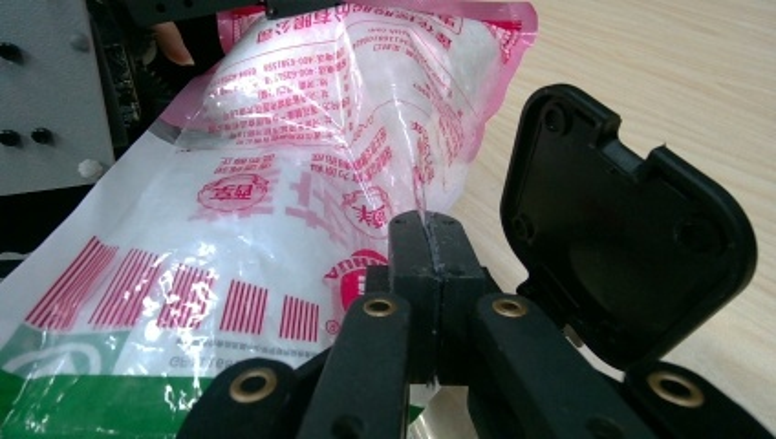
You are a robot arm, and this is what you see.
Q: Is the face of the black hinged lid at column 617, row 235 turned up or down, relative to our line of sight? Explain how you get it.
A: Normal (right, down, forward): (-0.93, 0.31, -0.20)
Result: Down
